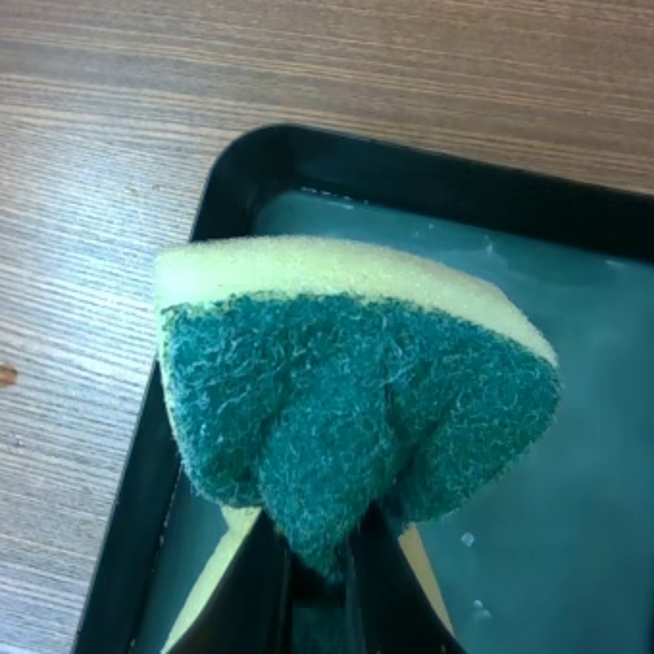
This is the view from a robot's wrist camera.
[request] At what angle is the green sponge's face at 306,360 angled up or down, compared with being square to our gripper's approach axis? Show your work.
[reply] Normal (right, down, forward): (0.11, 0.48, -0.87)
Fingers: (0.00, -0.47, 0.88)
Result: down by 1°
